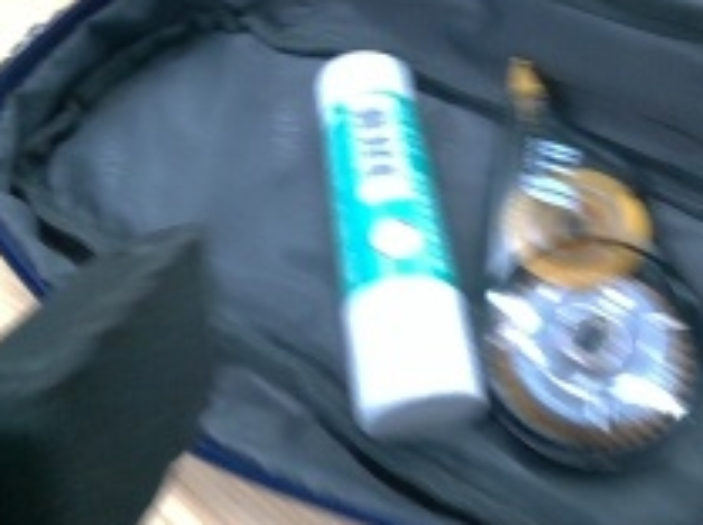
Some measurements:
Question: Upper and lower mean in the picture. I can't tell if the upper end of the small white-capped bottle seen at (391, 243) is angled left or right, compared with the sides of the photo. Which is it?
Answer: Left.

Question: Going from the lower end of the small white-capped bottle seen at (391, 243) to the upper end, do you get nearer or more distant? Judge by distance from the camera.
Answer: More distant.

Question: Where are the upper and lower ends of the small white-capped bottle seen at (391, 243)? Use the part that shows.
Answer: (363, 50) and (420, 438)

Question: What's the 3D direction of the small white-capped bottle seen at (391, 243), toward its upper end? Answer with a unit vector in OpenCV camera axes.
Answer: x=-0.09, y=-0.84, z=0.53

